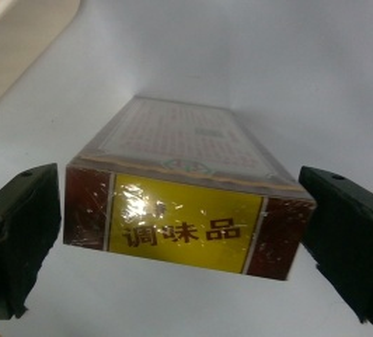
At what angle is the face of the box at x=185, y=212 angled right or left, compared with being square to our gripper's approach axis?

5° left

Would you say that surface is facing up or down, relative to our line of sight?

down

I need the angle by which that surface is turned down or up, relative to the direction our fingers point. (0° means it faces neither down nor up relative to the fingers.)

0°

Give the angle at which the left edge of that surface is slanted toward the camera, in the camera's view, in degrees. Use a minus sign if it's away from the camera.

3

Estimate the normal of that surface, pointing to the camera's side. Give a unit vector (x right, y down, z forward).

x=0.05, y=0.31, z=-0.95

